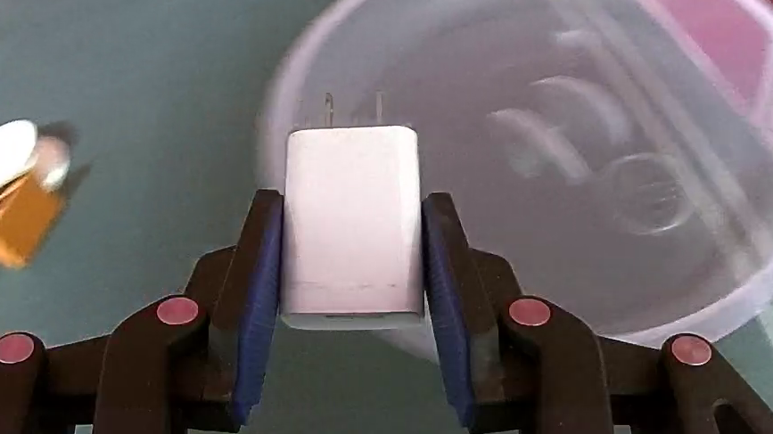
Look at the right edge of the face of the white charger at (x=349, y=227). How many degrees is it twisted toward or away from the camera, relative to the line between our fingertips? toward the camera by 5°
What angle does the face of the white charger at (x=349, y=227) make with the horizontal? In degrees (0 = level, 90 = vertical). 20°
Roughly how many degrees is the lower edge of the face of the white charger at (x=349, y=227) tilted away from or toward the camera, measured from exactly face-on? toward the camera by 15°
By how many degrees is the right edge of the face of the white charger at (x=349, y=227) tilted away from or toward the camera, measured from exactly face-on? toward the camera by 5°
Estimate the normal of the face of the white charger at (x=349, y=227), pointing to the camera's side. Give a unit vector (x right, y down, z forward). (-0.02, -0.28, -0.96)
